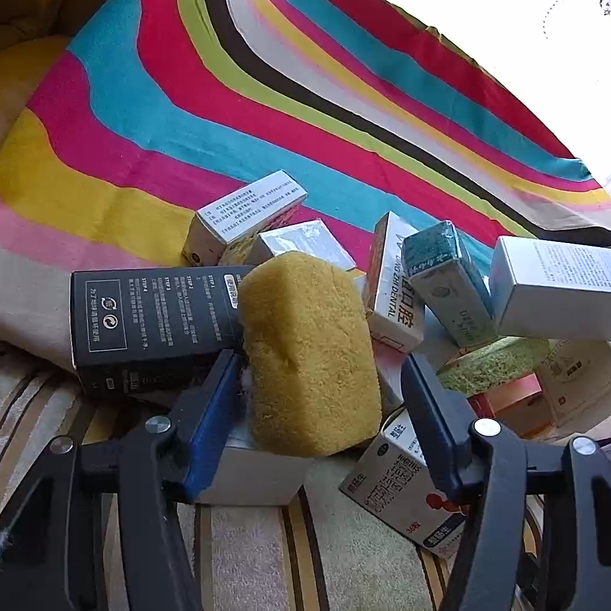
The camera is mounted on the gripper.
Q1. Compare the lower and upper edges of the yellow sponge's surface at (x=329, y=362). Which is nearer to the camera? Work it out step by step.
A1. Normal (right, down, forward): (0.57, -0.25, -0.78)
Result: lower

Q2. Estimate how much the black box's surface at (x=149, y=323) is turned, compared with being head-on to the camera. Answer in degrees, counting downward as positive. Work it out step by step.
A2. Normal (right, down, forward): (0.42, -0.46, -0.78)
Result: -24

